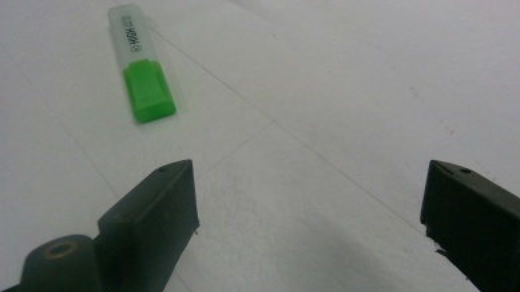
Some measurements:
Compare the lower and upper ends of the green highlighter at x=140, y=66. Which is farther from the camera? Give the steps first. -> Ends: lower x=156, y=120; upper x=121, y=5
Axis, upper to lower (right, down, forward): [0.39, 0.69, -0.61]
Result: The upper end
